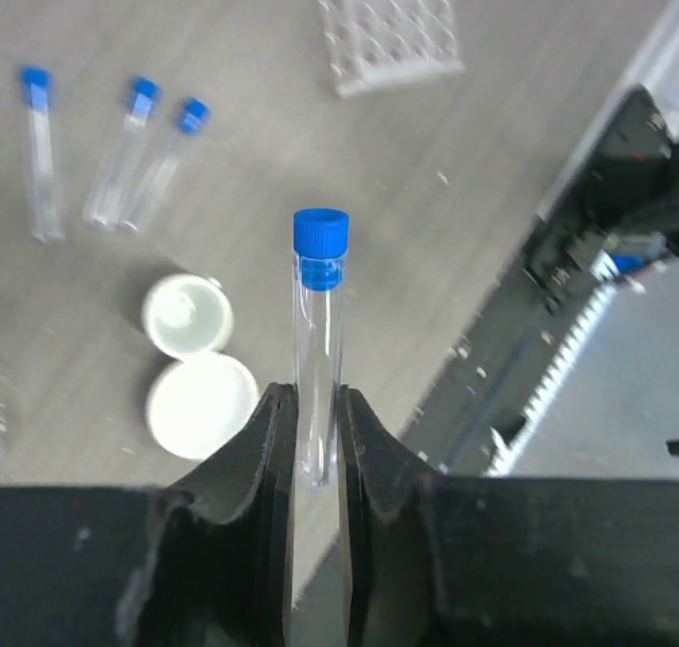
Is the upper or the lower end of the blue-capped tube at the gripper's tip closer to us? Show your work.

Ends: lower 314,487; upper 322,208
Axis, upper to lower (right, down, forward): x=-0.04, y=0.86, z=0.51
Result: Upper.

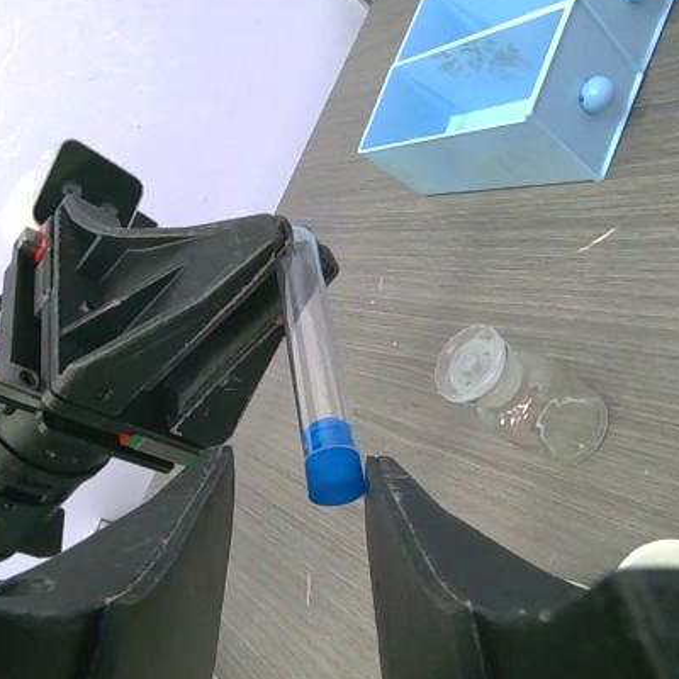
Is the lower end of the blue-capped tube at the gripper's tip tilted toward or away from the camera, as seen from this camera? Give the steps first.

Ends: lower 339,505; upper 292,226
Axis, upper to lower (right, down, forward): x=0.15, y=0.74, z=-0.66
Result: Toward.

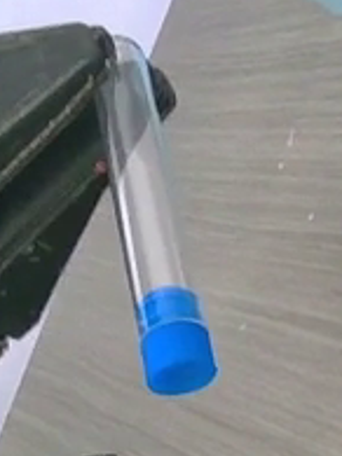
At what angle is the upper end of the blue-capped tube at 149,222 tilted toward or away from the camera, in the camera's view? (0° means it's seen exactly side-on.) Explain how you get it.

Ends: upper 116,38; lower 181,395
Axis, lower to upper (right, down, forward): x=-0.15, y=-0.77, z=0.62
Result: 40° away.

